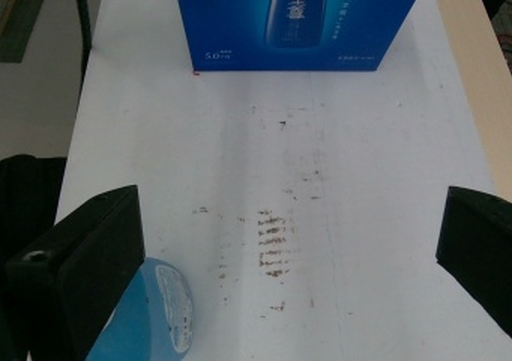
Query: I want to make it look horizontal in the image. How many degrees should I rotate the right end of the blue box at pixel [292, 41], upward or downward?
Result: turn it downward by 2 degrees
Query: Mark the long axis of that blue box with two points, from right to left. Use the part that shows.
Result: [407, 38] and [183, 45]
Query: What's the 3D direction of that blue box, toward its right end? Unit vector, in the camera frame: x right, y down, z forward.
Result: [1.00, -0.03, -0.02]
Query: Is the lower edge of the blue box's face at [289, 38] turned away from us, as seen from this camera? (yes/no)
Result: yes
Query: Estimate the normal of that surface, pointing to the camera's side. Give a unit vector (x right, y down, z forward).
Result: [0.02, 0.93, -0.36]
